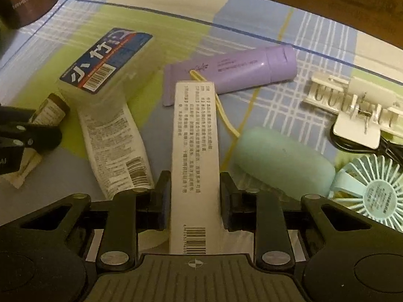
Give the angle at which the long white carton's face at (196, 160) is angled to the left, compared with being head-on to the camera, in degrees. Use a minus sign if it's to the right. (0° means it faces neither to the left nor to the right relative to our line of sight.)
1
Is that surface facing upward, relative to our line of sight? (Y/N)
Y
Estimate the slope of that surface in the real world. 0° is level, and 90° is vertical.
8 deg
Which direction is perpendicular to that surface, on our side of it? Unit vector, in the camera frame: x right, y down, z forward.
x=0.01, y=-0.49, z=-0.87
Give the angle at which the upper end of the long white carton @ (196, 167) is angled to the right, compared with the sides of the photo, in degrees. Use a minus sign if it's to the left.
-2
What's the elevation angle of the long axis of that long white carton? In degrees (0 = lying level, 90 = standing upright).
5 deg
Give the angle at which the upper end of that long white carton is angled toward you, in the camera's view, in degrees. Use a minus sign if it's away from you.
-28
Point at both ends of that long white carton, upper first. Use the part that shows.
(193, 80) and (199, 254)
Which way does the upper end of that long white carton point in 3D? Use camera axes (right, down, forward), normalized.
x=-0.04, y=-0.87, z=0.48
